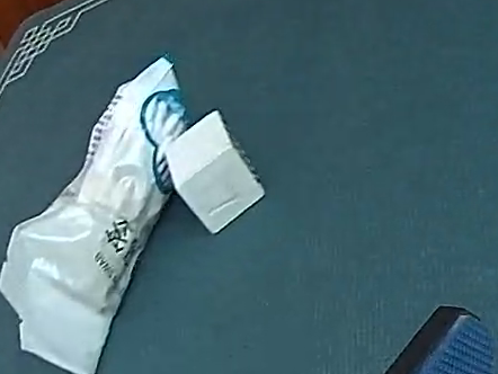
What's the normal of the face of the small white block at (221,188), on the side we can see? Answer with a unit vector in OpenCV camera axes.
x=0.27, y=0.53, z=-0.80

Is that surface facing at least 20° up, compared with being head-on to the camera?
no

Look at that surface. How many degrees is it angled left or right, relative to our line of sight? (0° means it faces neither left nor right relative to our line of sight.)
16° right

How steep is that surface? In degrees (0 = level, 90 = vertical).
90°

